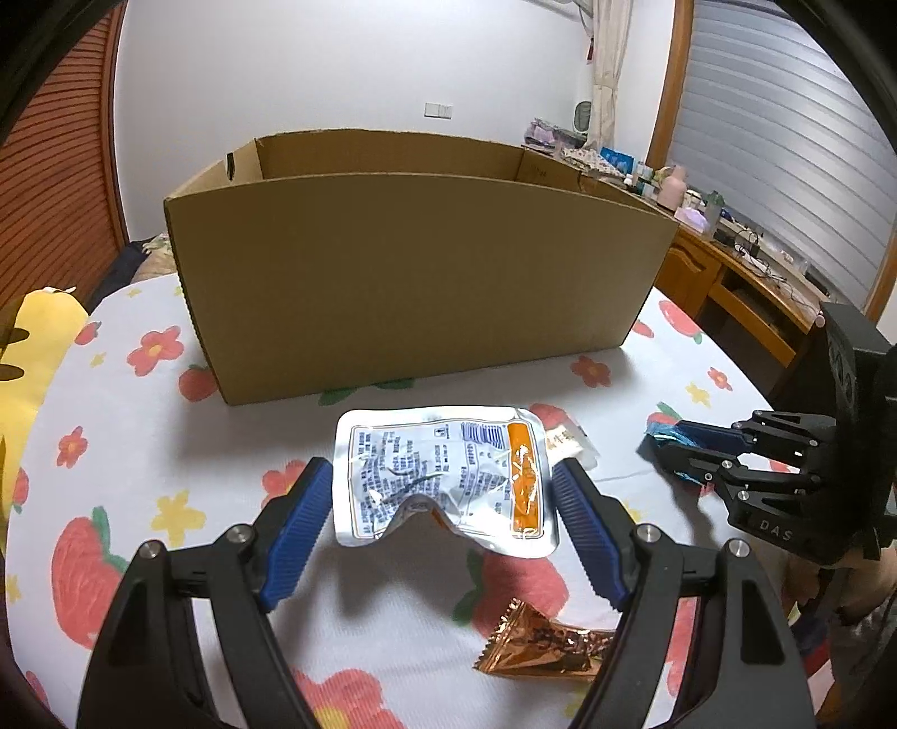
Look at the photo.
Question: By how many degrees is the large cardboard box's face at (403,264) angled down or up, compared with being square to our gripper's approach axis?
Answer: 33 degrees down

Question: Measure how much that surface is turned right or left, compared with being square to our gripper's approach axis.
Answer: 23 degrees right

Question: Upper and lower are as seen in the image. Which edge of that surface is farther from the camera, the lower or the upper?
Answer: lower

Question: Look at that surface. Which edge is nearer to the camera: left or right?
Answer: left

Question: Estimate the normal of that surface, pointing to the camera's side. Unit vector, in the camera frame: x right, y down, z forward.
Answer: x=0.34, y=0.70, z=-0.63

